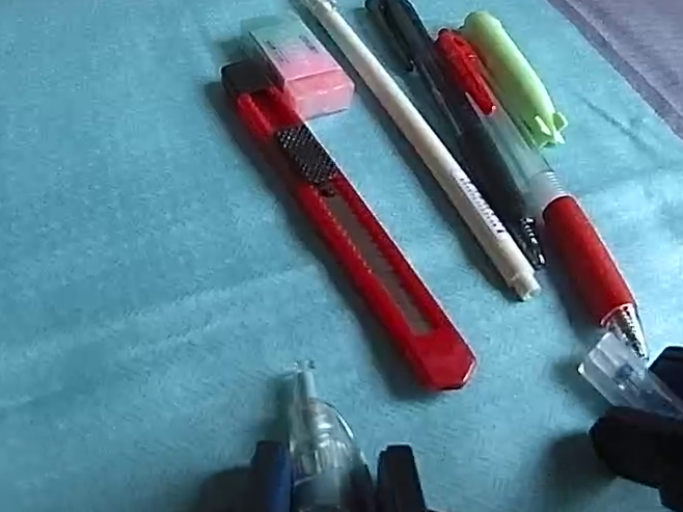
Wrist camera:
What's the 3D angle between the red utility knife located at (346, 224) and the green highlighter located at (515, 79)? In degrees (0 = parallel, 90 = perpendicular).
16 degrees
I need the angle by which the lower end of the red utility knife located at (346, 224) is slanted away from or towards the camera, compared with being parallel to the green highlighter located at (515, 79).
Away from the camera by 3 degrees
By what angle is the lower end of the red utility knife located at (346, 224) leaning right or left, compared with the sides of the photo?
Right by 35 degrees
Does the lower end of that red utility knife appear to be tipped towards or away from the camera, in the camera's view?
Towards the camera
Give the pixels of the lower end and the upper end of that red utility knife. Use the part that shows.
(458, 388) and (231, 62)
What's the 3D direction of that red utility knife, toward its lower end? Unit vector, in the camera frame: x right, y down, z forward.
[0.48, 0.73, -0.49]
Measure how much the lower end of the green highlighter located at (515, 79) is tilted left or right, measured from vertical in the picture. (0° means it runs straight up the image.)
Right by 30 degrees
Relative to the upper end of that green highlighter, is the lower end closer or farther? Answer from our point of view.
Closer
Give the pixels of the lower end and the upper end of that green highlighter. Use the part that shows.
(553, 147) and (473, 11)
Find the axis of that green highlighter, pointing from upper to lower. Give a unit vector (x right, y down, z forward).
[0.22, 0.82, -0.53]
